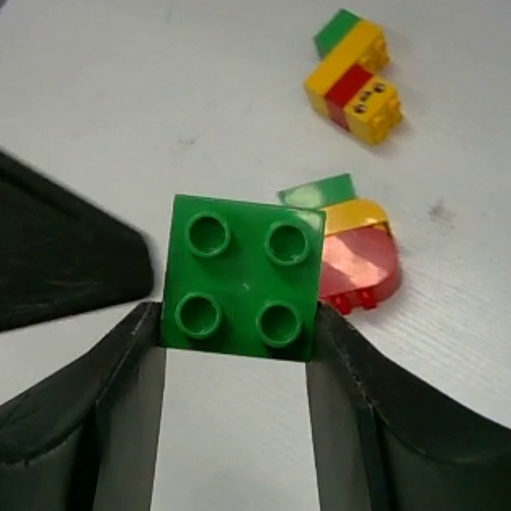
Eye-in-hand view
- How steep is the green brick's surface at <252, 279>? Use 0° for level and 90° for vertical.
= 29°
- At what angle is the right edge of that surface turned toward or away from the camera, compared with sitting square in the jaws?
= 3° away from the camera
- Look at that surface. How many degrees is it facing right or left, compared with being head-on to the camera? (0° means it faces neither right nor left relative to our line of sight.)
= 4° right
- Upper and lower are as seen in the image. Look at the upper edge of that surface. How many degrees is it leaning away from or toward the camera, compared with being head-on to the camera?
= 1° away from the camera
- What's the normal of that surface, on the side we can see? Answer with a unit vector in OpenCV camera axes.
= x=0.07, y=-0.05, z=-1.00
